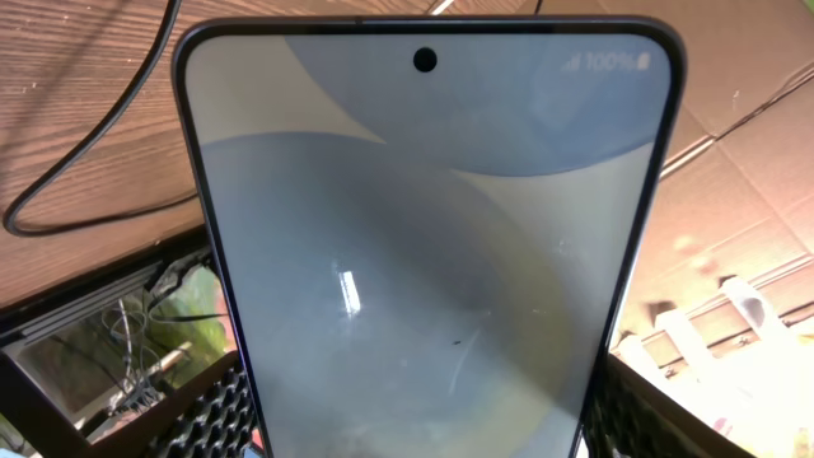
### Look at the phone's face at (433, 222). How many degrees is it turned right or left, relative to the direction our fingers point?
2 deg left.

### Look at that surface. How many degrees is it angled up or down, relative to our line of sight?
27 deg down.

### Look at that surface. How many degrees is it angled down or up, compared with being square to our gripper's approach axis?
1 deg down.

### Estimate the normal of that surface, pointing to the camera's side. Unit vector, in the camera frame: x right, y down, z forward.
x=-0.03, y=0.46, z=-0.89

